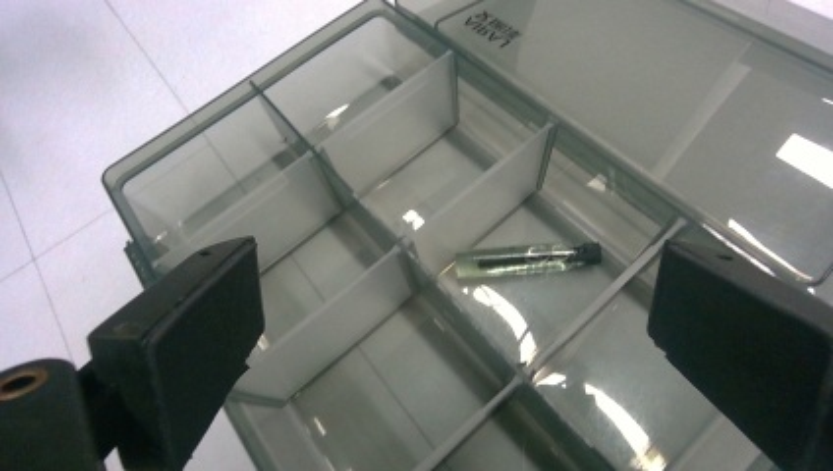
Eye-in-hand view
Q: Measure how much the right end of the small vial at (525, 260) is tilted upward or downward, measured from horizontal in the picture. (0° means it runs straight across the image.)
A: 4° upward
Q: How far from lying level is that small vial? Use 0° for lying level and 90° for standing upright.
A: 1°
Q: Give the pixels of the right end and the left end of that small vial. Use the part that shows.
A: (600, 254) and (456, 266)
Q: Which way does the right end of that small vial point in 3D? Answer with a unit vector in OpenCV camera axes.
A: [0.99, -0.09, -0.12]
